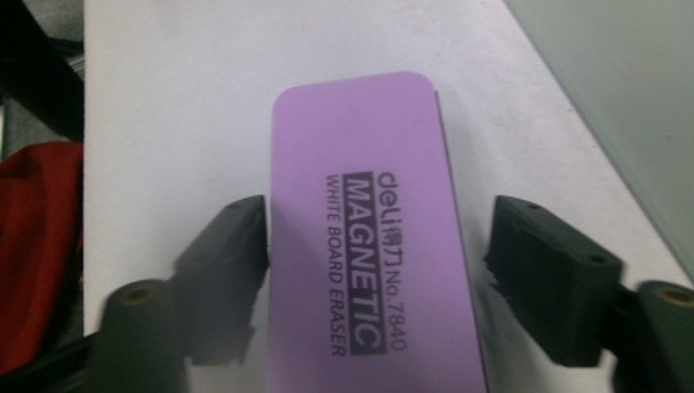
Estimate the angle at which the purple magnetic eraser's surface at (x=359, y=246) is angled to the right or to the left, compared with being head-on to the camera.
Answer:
7 deg to the left
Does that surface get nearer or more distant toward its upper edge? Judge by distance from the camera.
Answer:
more distant
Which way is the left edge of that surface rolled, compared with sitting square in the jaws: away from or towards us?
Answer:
away from us
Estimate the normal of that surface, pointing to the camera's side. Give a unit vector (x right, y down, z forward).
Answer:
[-0.16, -0.36, -0.92]
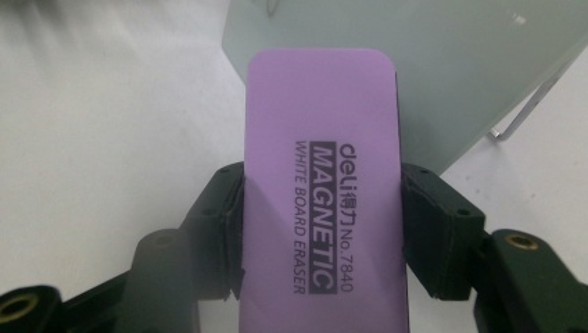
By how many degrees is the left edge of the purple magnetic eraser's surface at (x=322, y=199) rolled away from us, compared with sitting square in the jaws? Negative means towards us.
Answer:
4
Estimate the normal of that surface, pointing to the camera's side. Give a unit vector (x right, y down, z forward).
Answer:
[-0.05, -0.13, -0.99]
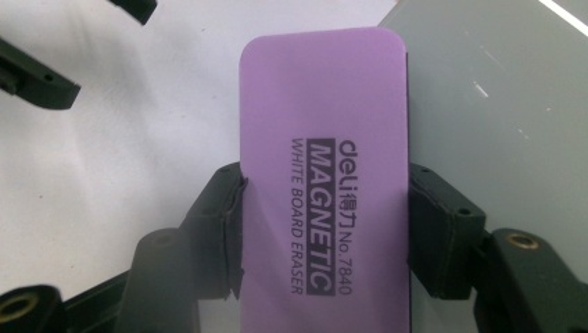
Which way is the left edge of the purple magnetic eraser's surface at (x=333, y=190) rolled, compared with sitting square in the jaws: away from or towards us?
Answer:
away from us
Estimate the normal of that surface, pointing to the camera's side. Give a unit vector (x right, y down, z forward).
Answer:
[-0.15, -0.02, -0.99]
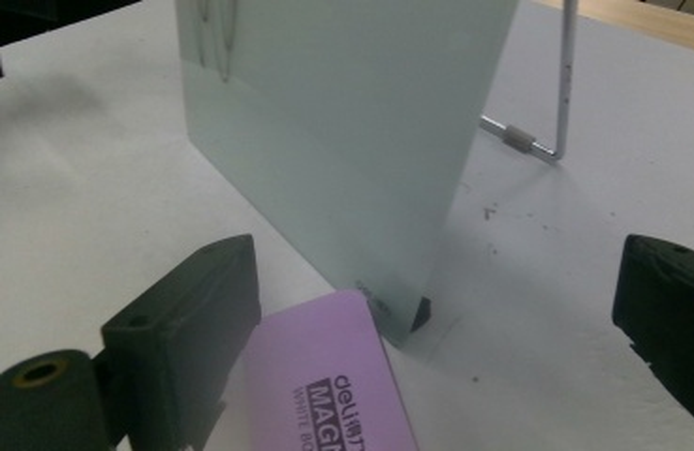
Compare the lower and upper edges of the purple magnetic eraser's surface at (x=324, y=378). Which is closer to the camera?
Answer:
the lower edge
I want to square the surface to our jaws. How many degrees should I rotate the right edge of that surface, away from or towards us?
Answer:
turn it 7 deg away from us
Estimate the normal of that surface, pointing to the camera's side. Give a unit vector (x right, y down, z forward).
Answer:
[-0.20, -0.62, -0.76]
